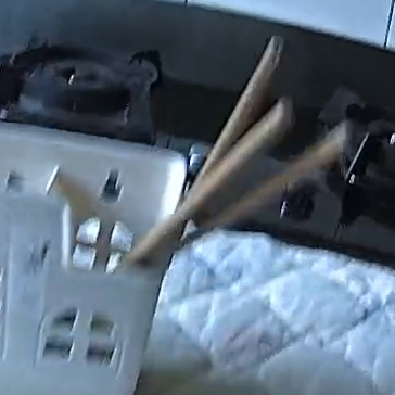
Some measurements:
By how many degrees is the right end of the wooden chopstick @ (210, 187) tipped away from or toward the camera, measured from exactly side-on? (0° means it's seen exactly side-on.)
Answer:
toward the camera by 48°
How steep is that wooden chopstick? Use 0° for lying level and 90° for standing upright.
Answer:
56°
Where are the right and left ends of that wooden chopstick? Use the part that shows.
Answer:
(291, 104) and (127, 268)
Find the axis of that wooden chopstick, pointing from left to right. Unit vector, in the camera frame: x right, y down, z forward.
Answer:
(0.48, -0.47, -0.74)
